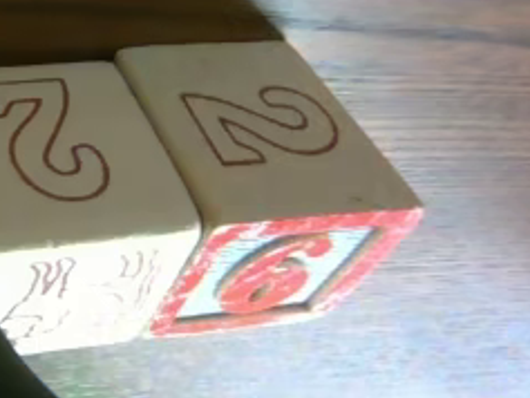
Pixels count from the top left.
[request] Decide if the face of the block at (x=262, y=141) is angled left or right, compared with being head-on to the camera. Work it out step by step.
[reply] Normal (right, down, forward): x=0.38, y=-0.61, z=-0.69
Result: Right
